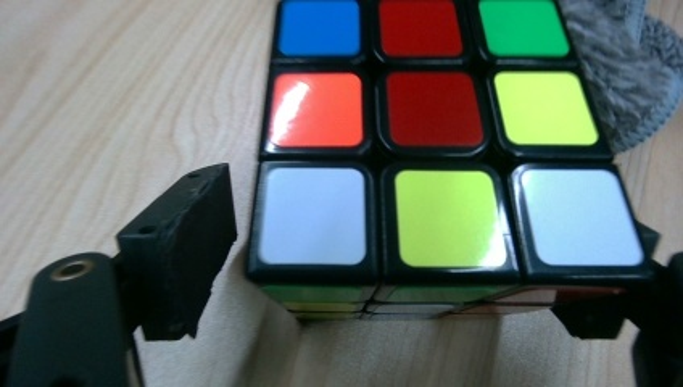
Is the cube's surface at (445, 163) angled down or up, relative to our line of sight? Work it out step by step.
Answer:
Normal (right, down, forward): x=0.01, y=-0.37, z=-0.93
Result: up
